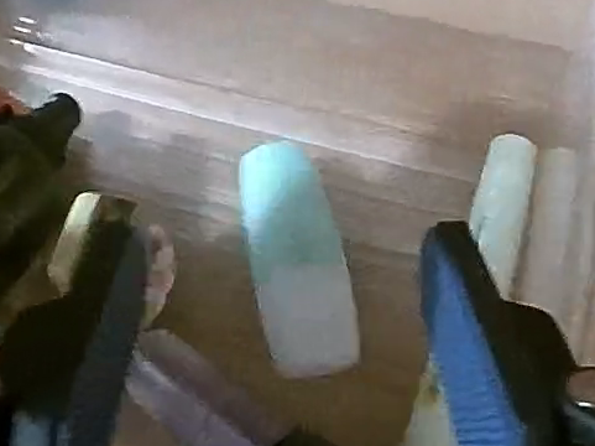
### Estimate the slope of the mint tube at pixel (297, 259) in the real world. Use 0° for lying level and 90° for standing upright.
3 deg

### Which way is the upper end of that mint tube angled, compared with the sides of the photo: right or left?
left

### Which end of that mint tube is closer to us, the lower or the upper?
the lower end

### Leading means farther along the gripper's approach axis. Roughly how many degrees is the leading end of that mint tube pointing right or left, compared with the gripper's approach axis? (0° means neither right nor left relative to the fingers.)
12 deg left

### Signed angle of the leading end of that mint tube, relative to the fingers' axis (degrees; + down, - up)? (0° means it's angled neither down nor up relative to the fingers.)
-27

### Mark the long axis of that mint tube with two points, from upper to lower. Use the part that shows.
(269, 142) and (326, 375)

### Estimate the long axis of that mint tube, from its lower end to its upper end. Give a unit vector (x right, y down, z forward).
[-0.20, -0.80, 0.57]

